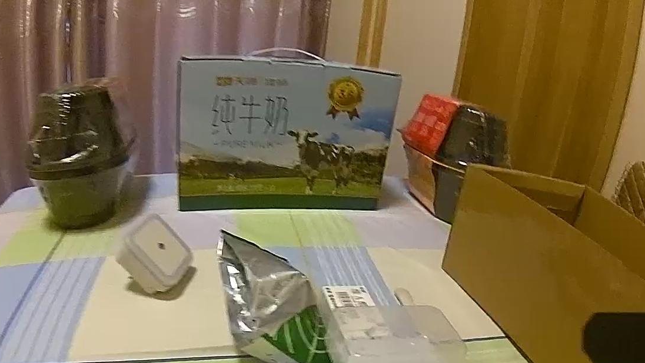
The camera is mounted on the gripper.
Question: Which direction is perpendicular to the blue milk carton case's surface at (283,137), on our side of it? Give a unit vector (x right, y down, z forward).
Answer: x=0.26, y=0.32, z=-0.91

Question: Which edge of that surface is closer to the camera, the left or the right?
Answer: the left edge

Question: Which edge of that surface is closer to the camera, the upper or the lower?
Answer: the upper edge

